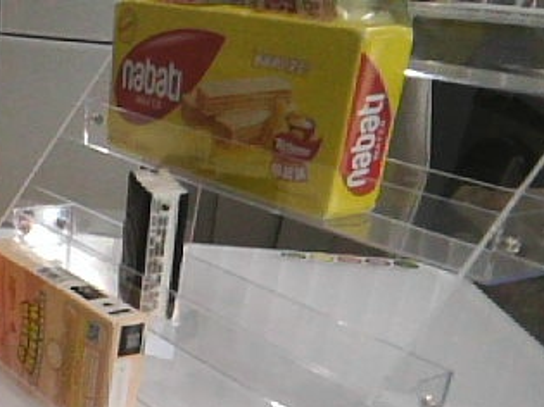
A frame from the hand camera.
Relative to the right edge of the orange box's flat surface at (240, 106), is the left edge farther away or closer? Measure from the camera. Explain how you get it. Normal (right, down, forward): (-0.69, 0.10, -0.72)
Result: farther away
